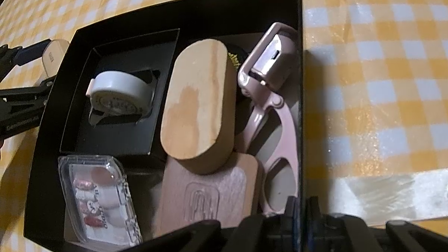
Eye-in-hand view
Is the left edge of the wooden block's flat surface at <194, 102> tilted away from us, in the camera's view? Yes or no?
Yes.

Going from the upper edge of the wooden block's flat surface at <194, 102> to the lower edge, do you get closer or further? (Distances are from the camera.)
Closer.

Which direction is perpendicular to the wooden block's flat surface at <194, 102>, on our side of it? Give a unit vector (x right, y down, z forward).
x=-0.32, y=-0.44, z=-0.84

